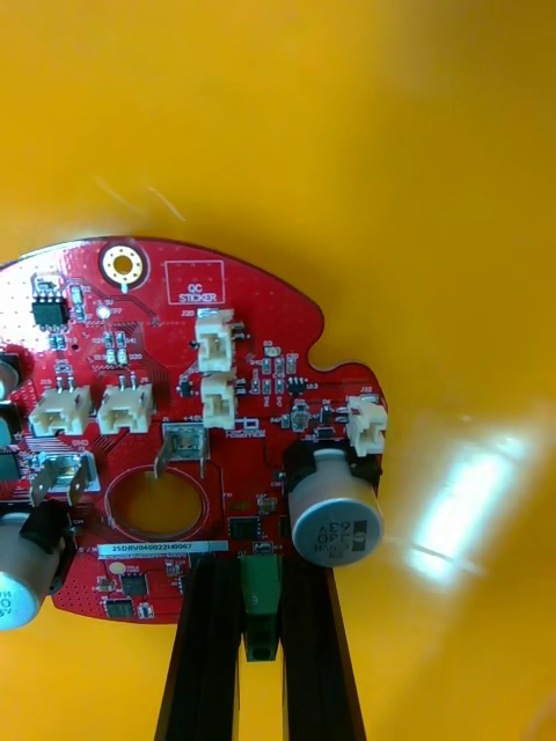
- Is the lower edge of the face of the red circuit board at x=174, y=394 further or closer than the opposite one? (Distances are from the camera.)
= Further
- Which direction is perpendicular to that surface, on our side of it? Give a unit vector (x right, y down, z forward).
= (0.09, 0.42, -0.90)
